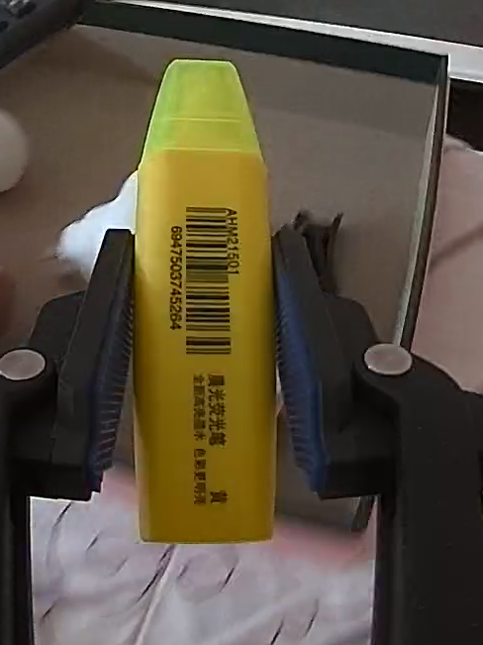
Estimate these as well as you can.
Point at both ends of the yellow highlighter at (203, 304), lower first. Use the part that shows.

(201, 543) and (204, 61)

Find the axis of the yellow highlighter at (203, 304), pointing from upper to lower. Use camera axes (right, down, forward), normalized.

[0.02, 0.99, -0.17]

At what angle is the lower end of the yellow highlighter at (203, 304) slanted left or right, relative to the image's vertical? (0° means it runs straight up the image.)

0 degrees.

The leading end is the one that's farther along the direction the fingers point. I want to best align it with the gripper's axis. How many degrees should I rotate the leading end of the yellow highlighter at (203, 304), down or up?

Turn it 44 degrees down.

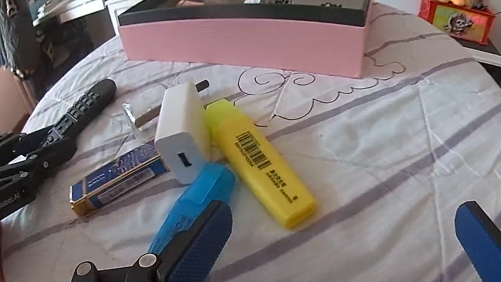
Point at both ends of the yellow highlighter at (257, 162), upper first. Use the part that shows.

(212, 102) and (305, 219)

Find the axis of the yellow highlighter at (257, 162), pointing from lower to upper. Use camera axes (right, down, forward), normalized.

[-0.48, -0.59, 0.65]

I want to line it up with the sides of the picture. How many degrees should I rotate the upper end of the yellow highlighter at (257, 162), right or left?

Turn it 38 degrees right.

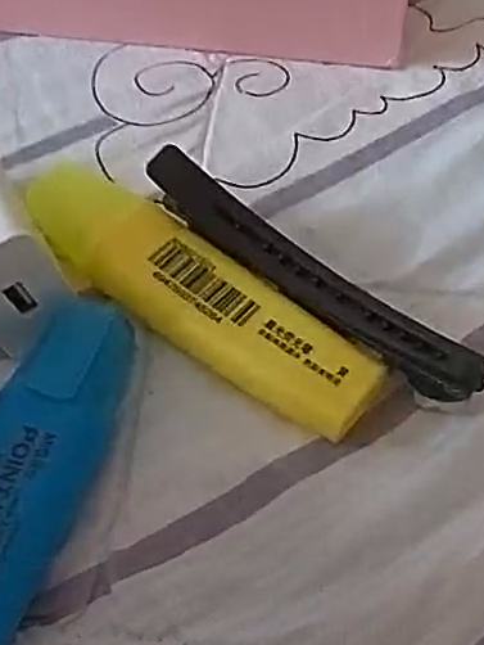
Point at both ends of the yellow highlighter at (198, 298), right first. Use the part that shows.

(367, 411) and (35, 177)

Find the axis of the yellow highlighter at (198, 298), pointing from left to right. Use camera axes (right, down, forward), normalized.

[0.76, 0.53, -0.38]

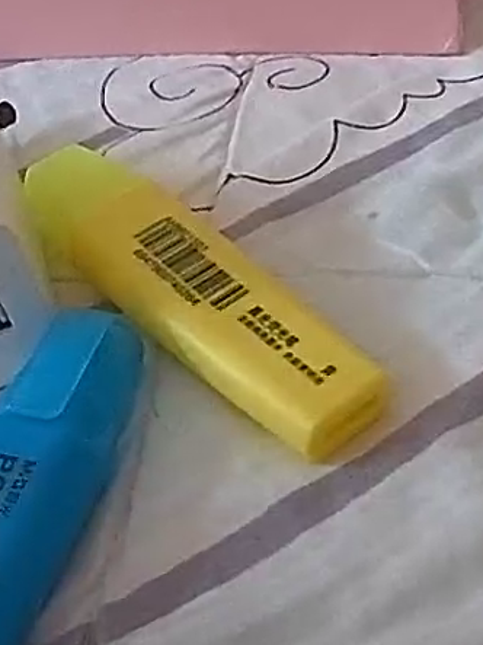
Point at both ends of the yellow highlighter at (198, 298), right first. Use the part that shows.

(367, 430) and (32, 163)

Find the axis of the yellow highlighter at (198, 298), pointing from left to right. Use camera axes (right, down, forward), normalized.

[0.65, 0.50, -0.57]

